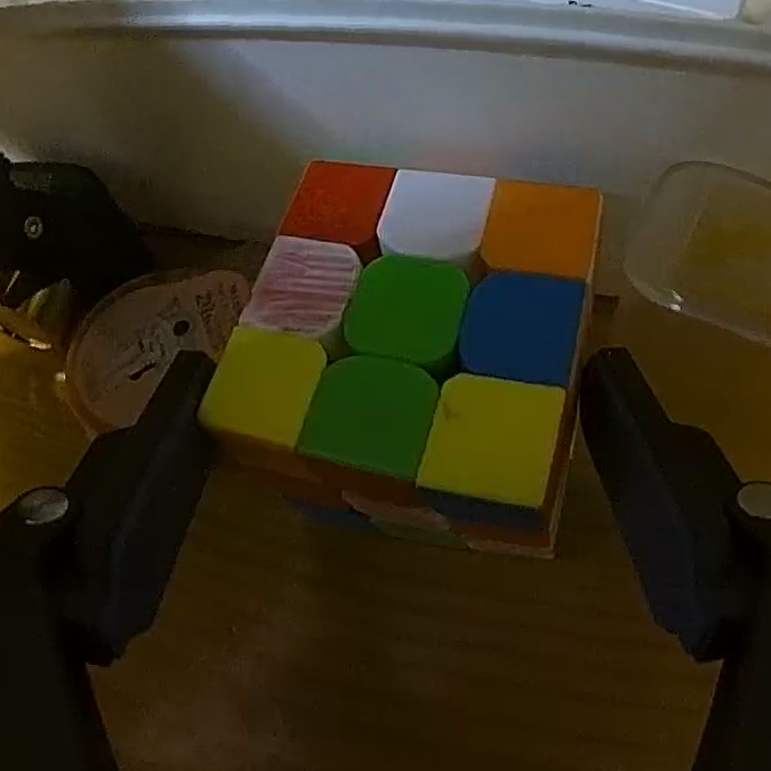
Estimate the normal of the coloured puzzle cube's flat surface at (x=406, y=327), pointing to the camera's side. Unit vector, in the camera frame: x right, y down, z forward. [-0.20, -0.40, -0.89]
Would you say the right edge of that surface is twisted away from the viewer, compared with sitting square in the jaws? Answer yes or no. No
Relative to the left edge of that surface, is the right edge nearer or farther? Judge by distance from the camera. Nearer
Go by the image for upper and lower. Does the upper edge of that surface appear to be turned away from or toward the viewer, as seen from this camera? Away from the viewer
